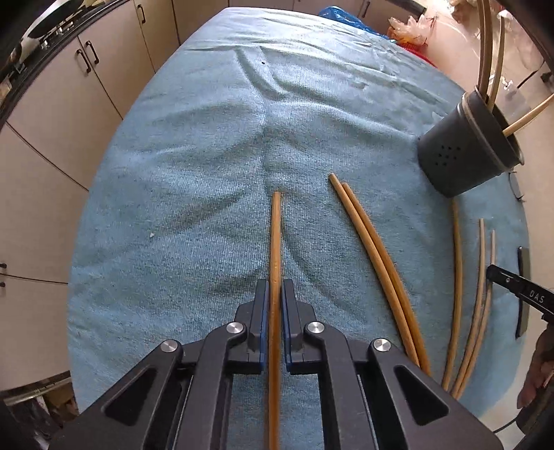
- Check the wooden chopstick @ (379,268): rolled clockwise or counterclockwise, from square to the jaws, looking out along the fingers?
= Counterclockwise
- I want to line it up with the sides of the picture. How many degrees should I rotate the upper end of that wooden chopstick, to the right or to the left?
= Turn it 24 deg to the right
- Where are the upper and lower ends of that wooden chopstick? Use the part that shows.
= (330,173) and (415,367)
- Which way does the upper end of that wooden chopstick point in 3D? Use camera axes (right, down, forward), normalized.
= x=-0.42, y=-0.88, z=0.20
